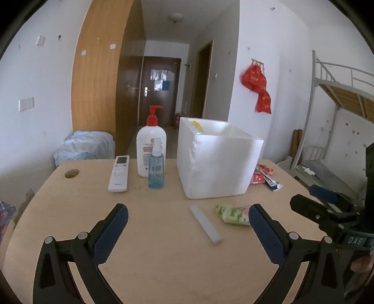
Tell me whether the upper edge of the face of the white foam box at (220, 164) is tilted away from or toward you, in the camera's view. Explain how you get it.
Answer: Normal (right, down, forward): (0.19, 0.41, -0.89)
Result: toward
